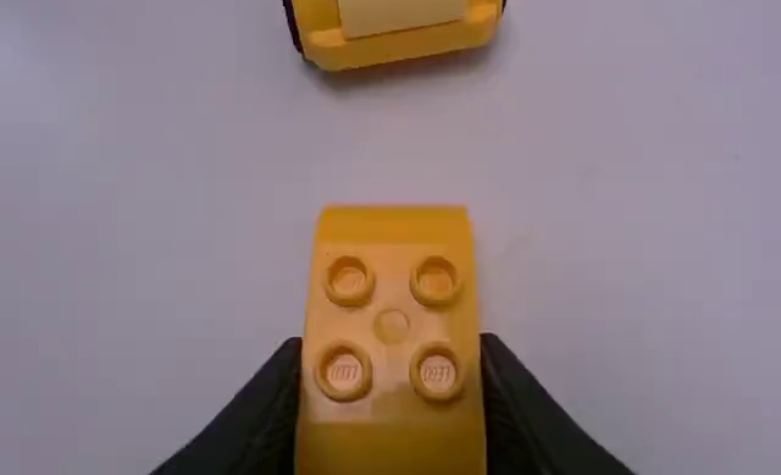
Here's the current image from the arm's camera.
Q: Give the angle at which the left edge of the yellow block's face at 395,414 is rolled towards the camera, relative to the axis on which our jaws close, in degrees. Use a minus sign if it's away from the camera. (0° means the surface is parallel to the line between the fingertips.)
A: -1
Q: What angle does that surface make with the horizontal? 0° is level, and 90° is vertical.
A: 6°.
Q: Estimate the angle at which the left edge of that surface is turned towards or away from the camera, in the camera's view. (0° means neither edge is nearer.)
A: Away from the camera by 1°.
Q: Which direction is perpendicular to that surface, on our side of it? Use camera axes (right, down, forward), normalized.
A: [-0.03, -0.29, -0.96]
